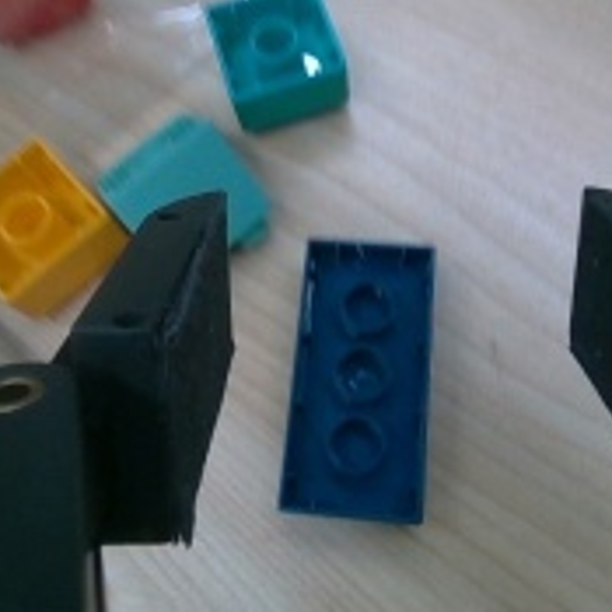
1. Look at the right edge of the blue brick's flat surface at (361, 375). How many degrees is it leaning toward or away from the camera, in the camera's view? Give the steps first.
Normal (right, down, forward): (-0.10, -0.25, -0.96)
Result: toward by 2°
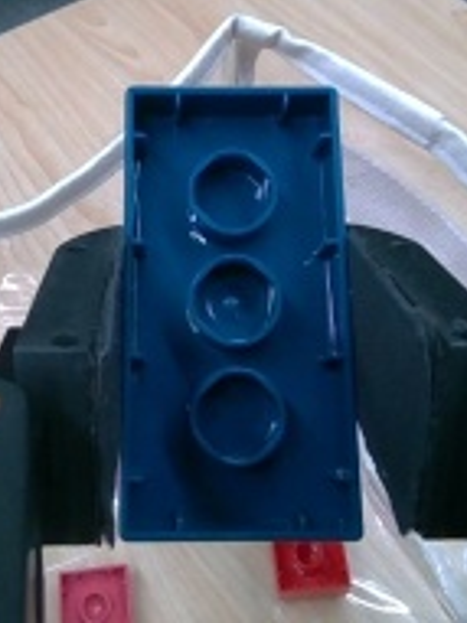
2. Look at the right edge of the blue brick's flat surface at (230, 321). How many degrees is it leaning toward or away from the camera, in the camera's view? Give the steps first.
Normal (right, down, forward): (0.05, -0.14, -0.99)
Result: away by 3°
